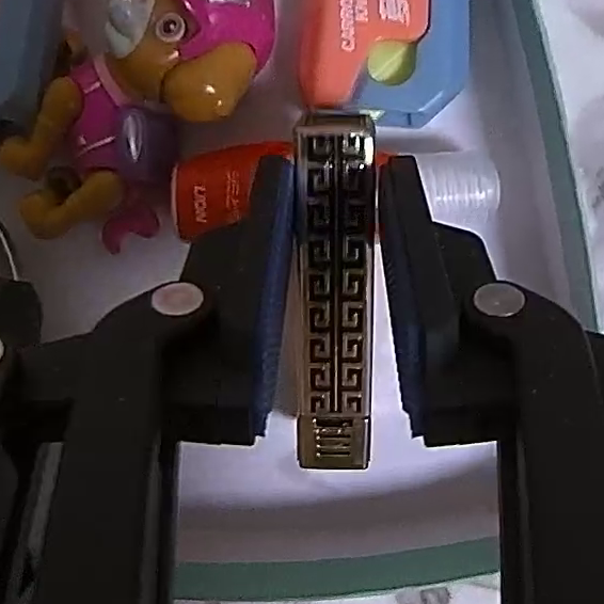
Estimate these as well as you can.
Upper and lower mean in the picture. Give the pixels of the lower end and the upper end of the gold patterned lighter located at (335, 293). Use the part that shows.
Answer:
(332, 470) and (338, 114)
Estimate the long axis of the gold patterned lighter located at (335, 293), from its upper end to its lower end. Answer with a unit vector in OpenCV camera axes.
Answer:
(0.00, 0.91, 0.41)
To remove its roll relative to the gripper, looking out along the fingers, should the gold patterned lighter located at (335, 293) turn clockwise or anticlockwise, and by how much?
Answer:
turn it anticlockwise by 1 degree
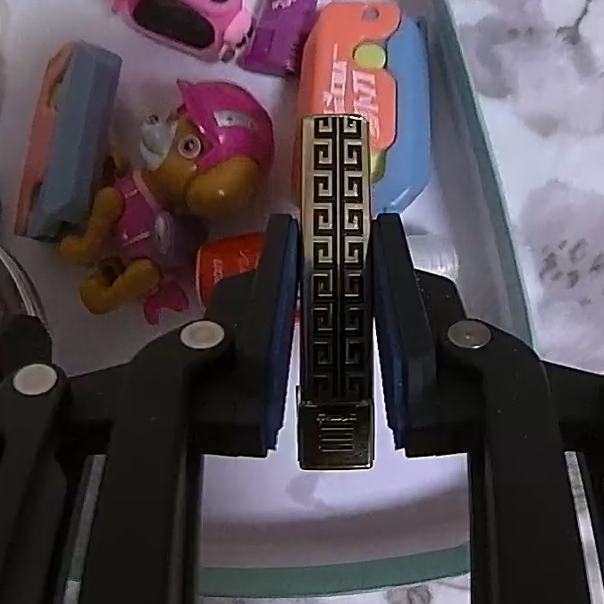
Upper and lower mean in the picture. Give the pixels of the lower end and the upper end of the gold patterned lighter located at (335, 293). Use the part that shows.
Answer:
(338, 470) and (332, 114)
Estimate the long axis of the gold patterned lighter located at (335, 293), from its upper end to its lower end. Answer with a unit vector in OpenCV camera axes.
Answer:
(0.00, 1.00, -0.05)
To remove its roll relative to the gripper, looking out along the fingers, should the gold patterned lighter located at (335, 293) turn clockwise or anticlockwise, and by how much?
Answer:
turn it clockwise by 1 degree
